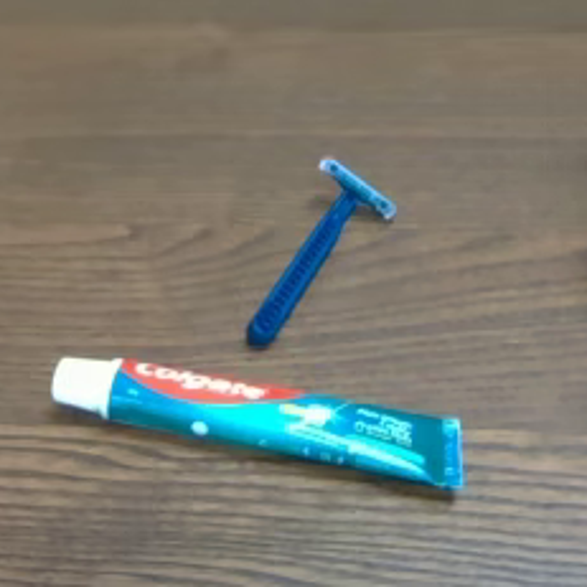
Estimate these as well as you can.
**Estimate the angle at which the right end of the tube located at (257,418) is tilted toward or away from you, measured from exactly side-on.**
6 degrees toward.

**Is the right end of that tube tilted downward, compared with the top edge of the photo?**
Yes.

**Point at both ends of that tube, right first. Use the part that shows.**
(464,457) and (53,377)

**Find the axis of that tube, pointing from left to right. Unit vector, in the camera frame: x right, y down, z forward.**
[0.98, 0.17, -0.08]

